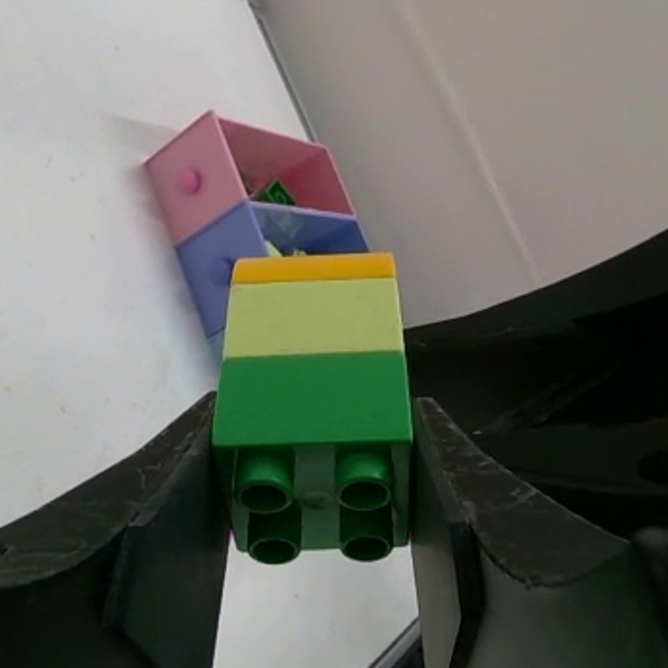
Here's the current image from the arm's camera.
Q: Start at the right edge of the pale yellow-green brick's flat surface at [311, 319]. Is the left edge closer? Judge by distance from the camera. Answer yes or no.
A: No
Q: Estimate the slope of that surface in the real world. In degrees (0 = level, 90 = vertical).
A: 56 deg
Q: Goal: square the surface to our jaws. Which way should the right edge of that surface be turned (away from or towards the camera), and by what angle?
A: Turn it 3 deg away from the camera
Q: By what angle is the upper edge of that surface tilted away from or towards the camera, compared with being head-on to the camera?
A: 50 deg away
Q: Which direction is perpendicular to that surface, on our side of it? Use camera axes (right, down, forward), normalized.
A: x=-0.08, y=-0.75, z=-0.65
